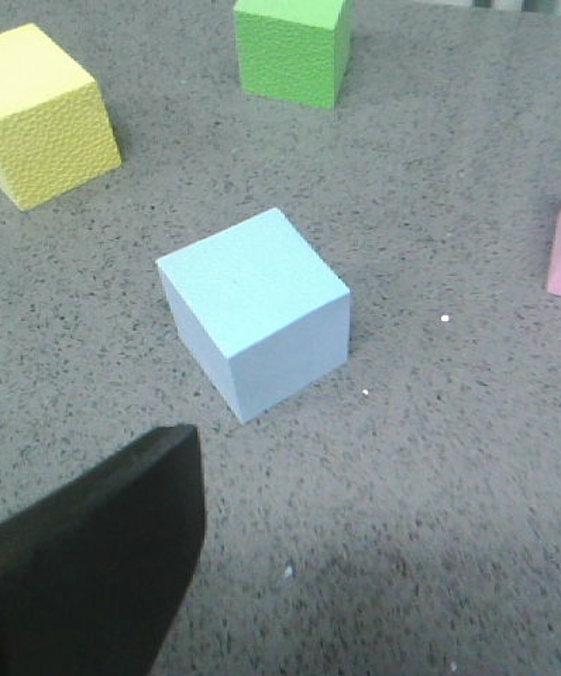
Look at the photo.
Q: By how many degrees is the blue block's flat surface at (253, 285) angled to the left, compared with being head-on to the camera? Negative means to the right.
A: 5
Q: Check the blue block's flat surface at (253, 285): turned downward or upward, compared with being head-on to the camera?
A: upward
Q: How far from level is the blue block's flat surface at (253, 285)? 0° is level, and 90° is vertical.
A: 0 deg
